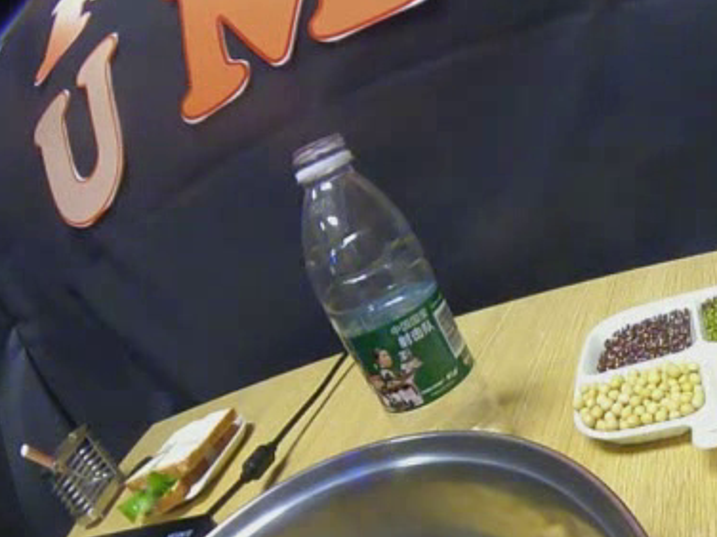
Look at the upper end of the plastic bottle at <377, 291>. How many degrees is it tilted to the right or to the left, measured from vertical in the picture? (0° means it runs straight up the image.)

27° left

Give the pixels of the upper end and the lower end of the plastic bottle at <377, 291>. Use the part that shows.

<313, 141> and <461, 437>

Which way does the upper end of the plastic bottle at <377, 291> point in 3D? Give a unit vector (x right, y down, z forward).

[-0.44, -0.90, 0.02]

